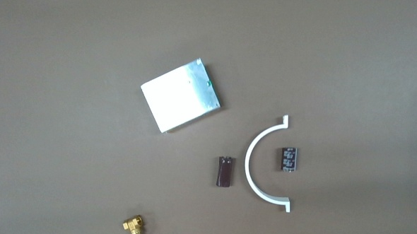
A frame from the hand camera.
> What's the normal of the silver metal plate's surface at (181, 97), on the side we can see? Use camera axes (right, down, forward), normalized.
x=-0.11, y=-0.05, z=-0.99
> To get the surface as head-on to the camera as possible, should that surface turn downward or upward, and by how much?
Turn it 7° downward
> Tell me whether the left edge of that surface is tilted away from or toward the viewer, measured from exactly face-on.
Away from the viewer
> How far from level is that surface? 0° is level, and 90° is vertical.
0°
